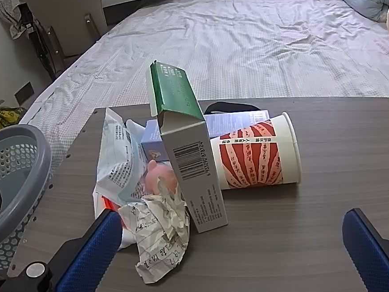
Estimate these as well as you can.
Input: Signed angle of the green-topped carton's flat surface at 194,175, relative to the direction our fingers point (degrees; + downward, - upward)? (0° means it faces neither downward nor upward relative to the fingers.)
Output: 25
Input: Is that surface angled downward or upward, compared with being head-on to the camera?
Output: Down.
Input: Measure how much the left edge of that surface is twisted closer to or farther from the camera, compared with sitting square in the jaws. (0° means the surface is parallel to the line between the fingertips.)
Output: Closer by 20 degrees.
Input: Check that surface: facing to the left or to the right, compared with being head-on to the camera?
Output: Right.
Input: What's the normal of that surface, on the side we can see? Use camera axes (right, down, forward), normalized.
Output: x=0.23, y=0.61, z=-0.75
